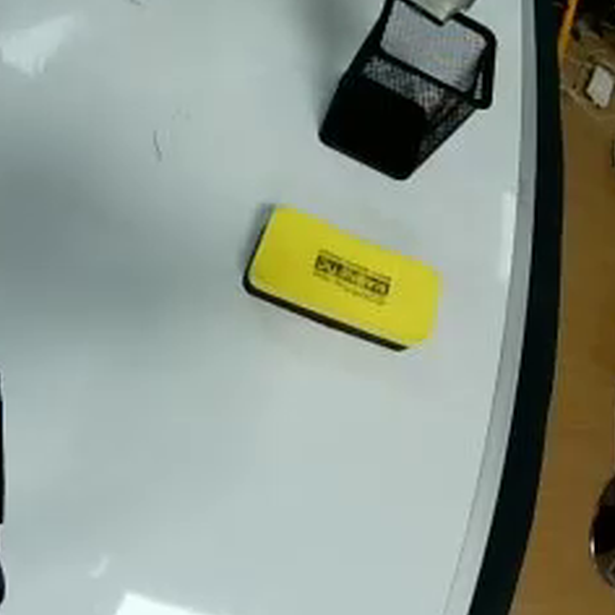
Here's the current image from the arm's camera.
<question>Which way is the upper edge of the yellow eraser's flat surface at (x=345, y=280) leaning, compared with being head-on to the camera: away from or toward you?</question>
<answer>away from me</answer>
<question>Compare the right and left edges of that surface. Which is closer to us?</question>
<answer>the left edge</answer>
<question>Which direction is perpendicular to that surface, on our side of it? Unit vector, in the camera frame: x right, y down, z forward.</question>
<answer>(0.28, -0.24, -0.93)</answer>
